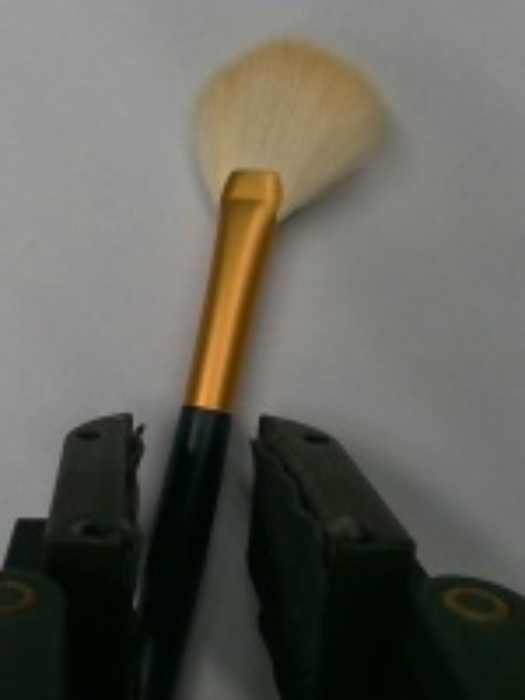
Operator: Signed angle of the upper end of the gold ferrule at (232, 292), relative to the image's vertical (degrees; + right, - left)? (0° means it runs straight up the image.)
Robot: 12
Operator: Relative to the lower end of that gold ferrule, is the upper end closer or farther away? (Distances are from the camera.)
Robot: farther away
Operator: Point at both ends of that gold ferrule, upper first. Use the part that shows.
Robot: (257, 170) and (207, 408)
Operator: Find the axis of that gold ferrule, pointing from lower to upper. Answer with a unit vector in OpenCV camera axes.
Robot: [0.19, -0.96, 0.22]
